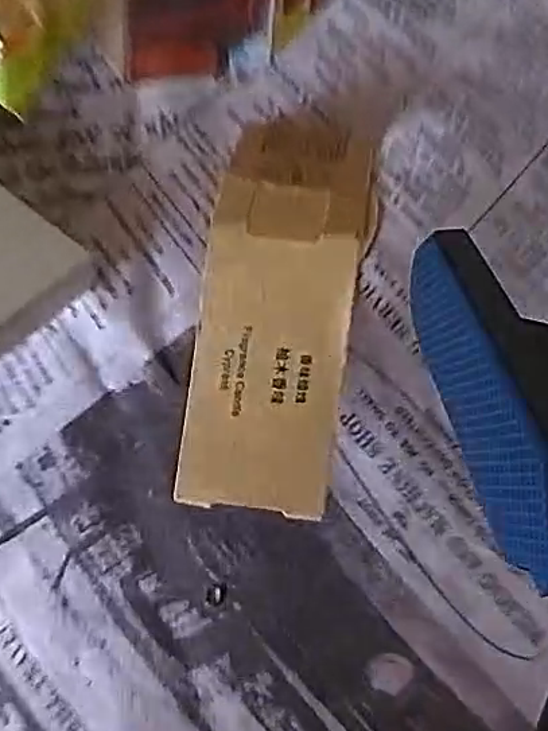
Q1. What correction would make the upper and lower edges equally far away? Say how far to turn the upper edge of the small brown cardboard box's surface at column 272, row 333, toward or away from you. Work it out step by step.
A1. Normal (right, down, forward): (-0.11, 0.09, -0.99)
Result: turn it away from me by 3°

